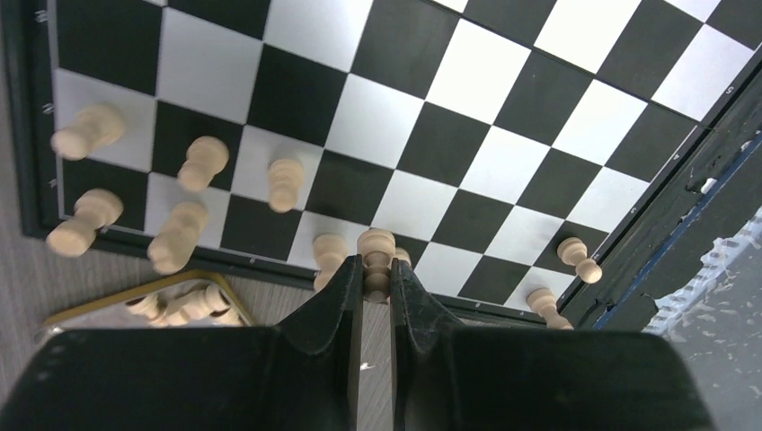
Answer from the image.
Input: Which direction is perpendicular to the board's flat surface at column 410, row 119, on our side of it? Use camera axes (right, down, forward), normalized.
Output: x=0.13, y=0.54, z=-0.83
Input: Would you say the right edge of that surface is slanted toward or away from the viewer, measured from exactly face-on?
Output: Away.
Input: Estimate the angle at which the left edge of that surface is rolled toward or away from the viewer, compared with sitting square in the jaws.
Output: Toward by 7°.
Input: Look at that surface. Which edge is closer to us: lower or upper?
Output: Upper.
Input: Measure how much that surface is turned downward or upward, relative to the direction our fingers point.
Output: Up by 17°.
